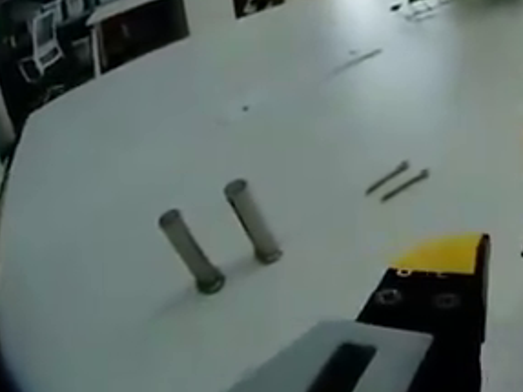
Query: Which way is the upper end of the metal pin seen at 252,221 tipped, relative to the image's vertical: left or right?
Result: Left
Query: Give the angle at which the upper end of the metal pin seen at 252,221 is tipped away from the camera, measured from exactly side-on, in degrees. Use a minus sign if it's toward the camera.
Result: -36
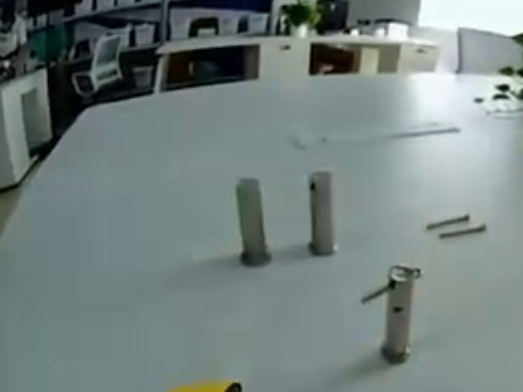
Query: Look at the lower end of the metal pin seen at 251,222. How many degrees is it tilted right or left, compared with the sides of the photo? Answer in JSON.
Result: {"direction": "right", "degrees": 6}
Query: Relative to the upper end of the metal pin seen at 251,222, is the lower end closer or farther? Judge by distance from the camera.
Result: Farther
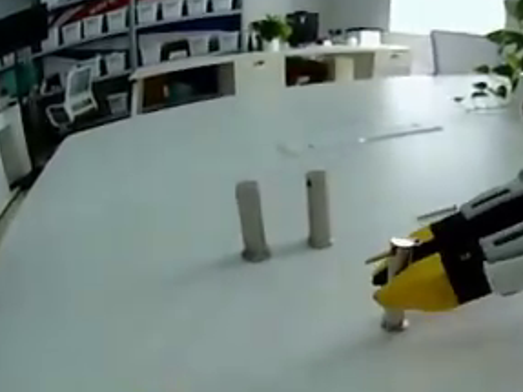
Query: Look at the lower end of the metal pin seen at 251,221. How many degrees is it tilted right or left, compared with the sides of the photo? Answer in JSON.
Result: {"direction": "right", "degrees": 9}
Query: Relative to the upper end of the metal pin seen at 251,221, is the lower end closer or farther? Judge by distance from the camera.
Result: Farther
